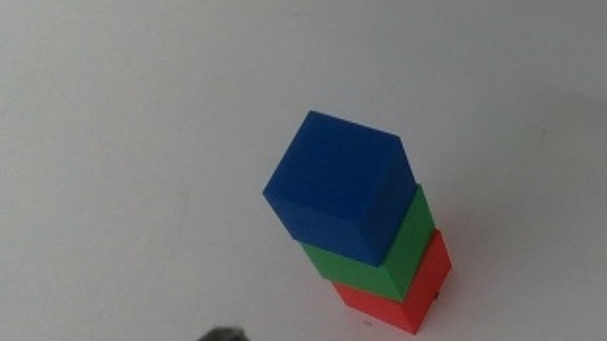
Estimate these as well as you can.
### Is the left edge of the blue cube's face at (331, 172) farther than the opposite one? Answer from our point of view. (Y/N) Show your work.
Normal (right, down, forward): (-0.25, -0.41, -0.88)
Result: Y

